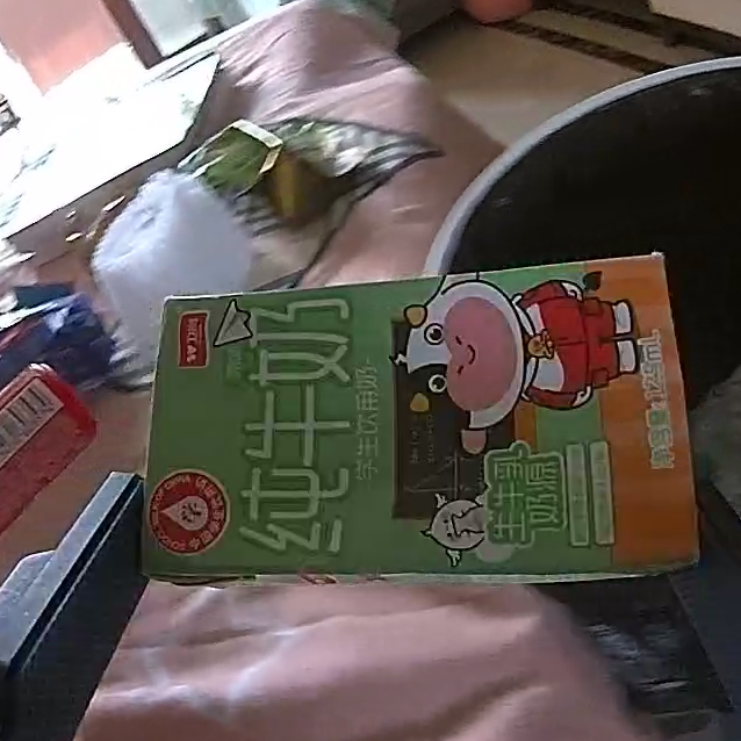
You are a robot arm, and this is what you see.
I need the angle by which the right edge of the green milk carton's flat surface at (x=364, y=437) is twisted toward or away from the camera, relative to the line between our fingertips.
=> 12 deg toward the camera
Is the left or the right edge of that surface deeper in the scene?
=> the left edge
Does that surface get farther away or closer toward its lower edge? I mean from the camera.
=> closer
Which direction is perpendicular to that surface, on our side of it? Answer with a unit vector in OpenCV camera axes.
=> (-0.25, -0.28, -0.93)
